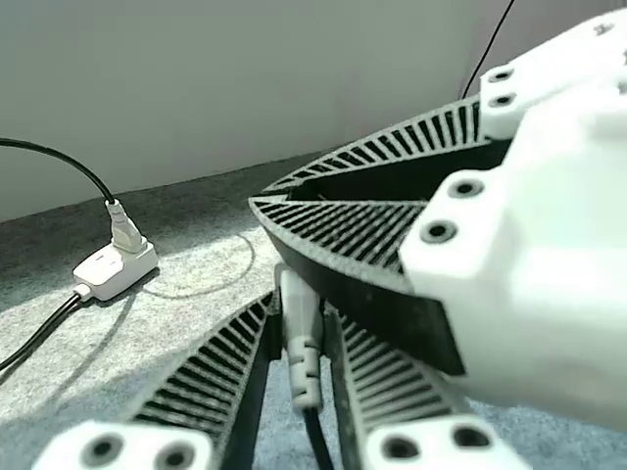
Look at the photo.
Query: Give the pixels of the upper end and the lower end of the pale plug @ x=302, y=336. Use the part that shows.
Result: x=296, y=267 and x=309, y=410
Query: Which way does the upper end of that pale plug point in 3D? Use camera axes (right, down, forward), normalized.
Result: x=-0.10, y=-0.75, z=0.66
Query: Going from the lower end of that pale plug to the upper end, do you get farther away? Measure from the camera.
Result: Yes.
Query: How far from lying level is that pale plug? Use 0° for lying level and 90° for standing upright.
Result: 17 degrees.
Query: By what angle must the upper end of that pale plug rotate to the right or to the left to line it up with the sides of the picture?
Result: Turn it 5 degrees to the right.
